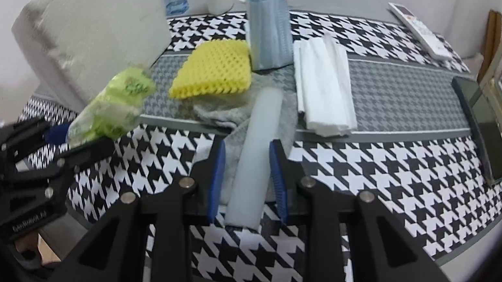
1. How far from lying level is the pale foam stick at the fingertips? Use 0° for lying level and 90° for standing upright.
9°.
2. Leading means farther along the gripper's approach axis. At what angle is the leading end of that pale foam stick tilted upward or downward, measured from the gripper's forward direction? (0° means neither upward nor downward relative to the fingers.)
Up by 43°.
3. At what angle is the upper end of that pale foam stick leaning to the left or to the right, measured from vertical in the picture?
Right by 12°.
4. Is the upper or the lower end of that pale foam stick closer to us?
Lower.
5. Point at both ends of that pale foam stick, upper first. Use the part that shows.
<270, 87> and <240, 228>
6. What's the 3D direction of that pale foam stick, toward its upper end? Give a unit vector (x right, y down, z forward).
(0.20, -0.93, 0.32)
